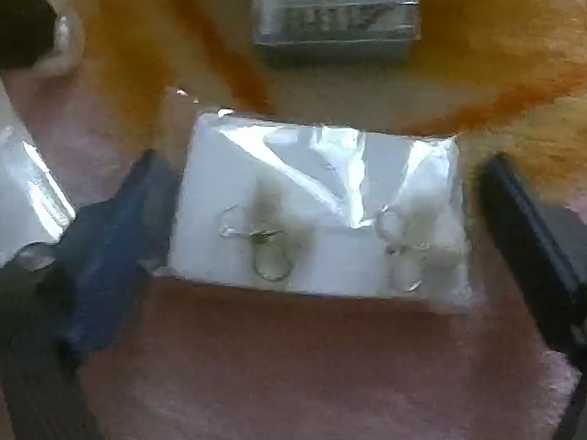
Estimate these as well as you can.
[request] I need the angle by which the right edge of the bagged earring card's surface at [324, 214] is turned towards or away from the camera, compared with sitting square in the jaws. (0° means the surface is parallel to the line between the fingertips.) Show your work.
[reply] Normal (right, down, forward): x=-0.04, y=-0.25, z=-0.97
Line between the fingertips: x=1.00, y=0.01, z=-0.06
Result: 1 degree away from the camera.
